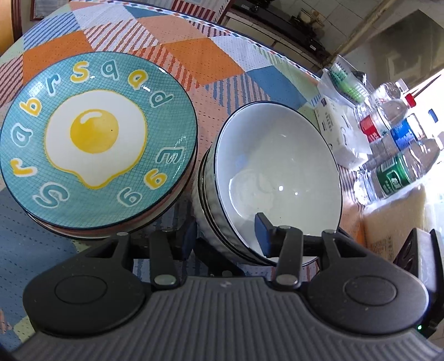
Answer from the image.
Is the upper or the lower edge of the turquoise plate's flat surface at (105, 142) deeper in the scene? The upper edge.
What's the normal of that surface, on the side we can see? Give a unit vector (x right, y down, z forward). (0.40, -0.39, -0.83)
